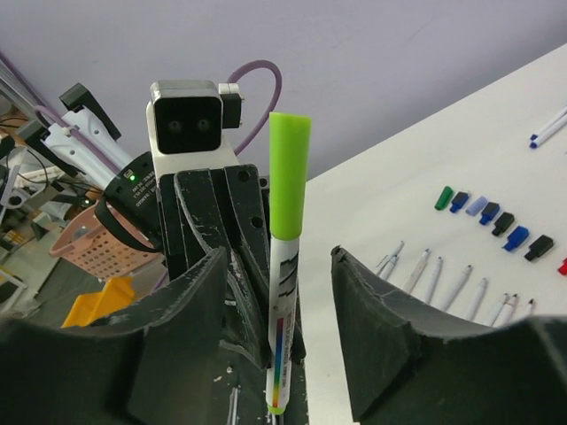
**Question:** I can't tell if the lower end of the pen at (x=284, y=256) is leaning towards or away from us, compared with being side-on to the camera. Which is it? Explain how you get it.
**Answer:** Ends: lower (x=277, y=414); upper (x=290, y=113)
Axis, upper to lower (right, down, forward): x=-0.03, y=0.88, z=0.48
Result: Away from us

